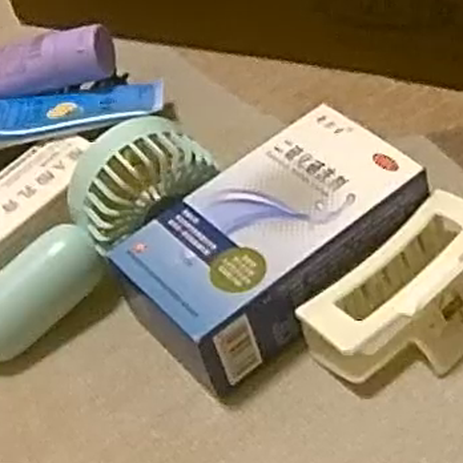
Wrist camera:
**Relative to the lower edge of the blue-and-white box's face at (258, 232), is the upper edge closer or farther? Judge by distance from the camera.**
farther

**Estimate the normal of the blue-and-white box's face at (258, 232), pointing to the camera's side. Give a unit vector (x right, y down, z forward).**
x=-0.20, y=-0.66, z=-0.72

